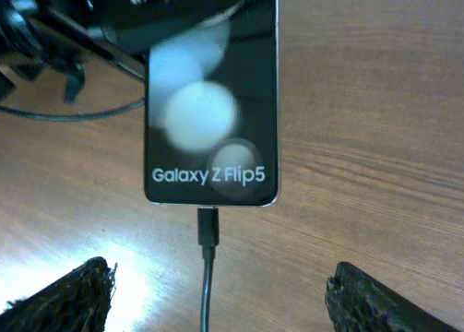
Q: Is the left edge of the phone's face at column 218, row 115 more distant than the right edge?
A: yes
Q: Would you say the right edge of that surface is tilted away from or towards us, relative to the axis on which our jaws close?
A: towards us
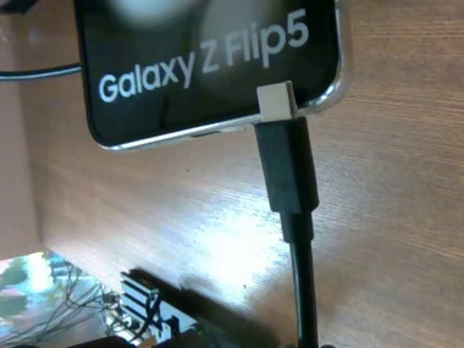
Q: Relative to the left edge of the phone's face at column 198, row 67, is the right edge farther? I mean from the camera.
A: no
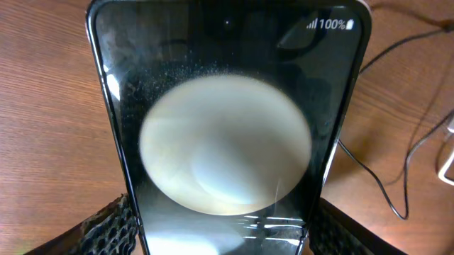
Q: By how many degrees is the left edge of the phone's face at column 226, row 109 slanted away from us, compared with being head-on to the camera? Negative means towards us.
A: 0
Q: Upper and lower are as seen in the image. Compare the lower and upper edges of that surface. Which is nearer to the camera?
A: the upper edge
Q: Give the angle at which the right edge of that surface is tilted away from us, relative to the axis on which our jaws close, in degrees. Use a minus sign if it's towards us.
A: 1
